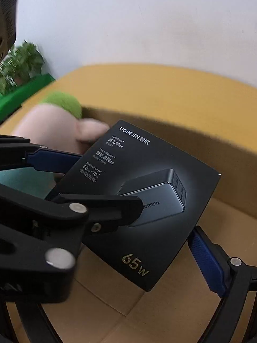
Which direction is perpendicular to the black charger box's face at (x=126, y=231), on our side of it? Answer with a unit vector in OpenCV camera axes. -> [-0.10, -0.45, -0.89]
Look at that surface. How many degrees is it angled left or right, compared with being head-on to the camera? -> Left by 6 degrees.
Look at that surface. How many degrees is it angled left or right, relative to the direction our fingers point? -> Left by 7 degrees.
